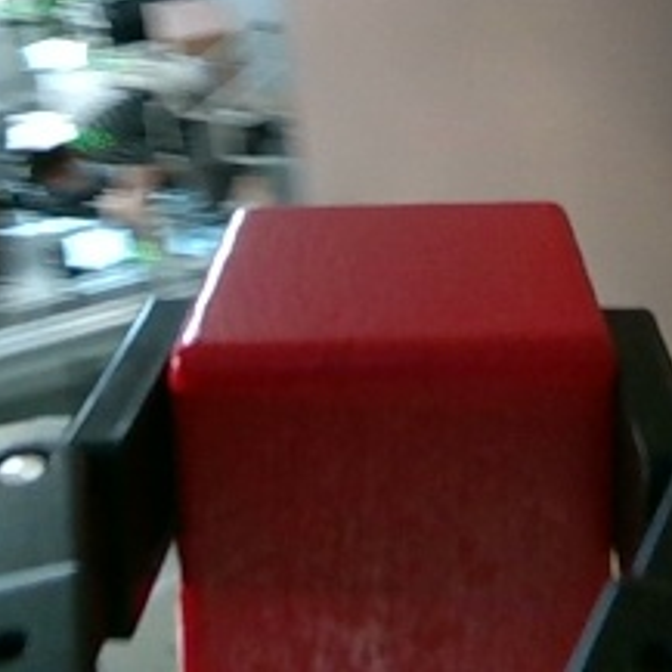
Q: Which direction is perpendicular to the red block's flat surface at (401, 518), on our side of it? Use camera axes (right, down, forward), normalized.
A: [-0.08, 0.42, -0.90]
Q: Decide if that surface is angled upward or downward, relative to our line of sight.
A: down
